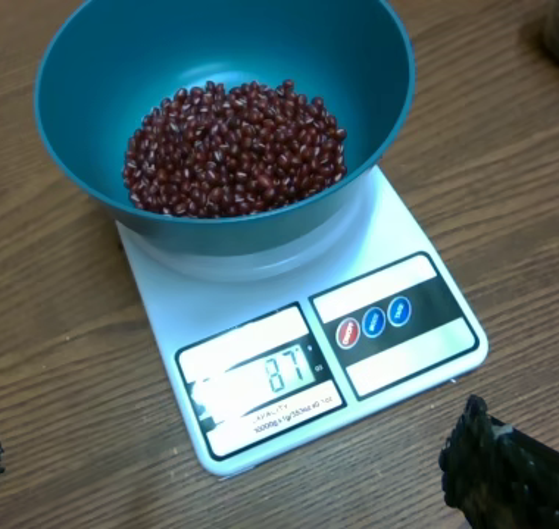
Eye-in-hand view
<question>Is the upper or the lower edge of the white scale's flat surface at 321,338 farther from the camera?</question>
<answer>Upper.</answer>
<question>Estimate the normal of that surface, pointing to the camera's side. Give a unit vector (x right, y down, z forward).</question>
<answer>(0.05, -0.37, -0.93)</answer>
